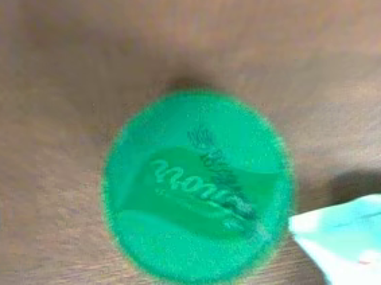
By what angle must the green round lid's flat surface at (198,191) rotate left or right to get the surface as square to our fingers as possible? 0 degrees.
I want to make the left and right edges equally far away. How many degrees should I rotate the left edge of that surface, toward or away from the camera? Turn it toward the camera by 1 degree.
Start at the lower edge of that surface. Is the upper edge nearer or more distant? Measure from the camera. Nearer.
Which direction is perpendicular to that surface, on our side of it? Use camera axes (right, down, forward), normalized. (-0.04, 0.13, -0.99)
